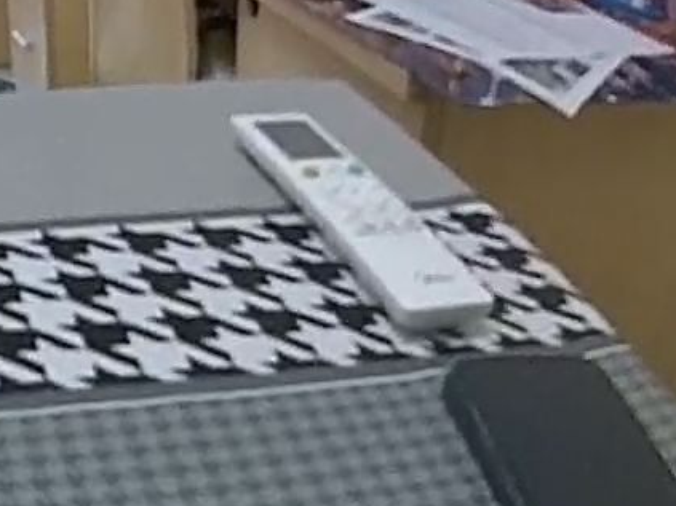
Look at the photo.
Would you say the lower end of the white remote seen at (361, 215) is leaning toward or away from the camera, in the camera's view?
toward
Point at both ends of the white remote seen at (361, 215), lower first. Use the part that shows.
(468, 334) and (245, 103)
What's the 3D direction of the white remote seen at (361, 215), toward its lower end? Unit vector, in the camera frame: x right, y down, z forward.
x=0.46, y=0.50, z=-0.74
